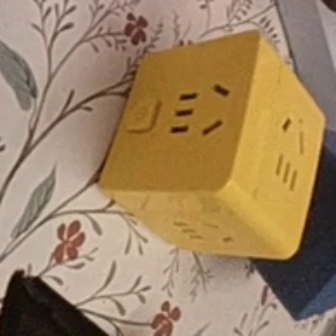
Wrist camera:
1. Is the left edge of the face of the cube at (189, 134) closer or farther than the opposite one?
farther
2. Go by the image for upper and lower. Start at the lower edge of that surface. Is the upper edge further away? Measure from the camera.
yep
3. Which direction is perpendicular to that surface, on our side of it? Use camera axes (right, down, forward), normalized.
x=-0.55, y=-0.44, z=-0.71
